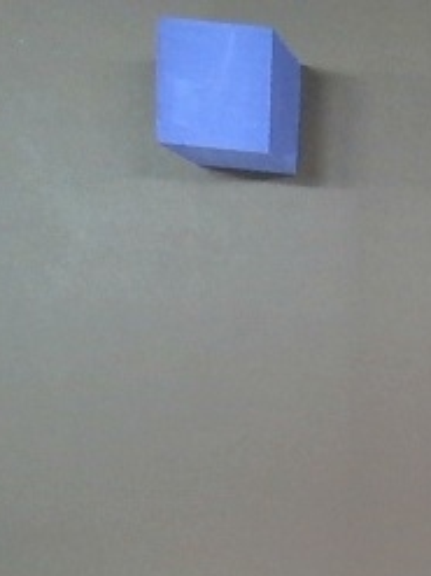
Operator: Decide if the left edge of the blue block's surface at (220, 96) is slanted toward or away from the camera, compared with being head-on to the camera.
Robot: away
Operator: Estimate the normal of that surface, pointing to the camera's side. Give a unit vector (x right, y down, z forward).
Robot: [-0.24, 0.04, -0.97]
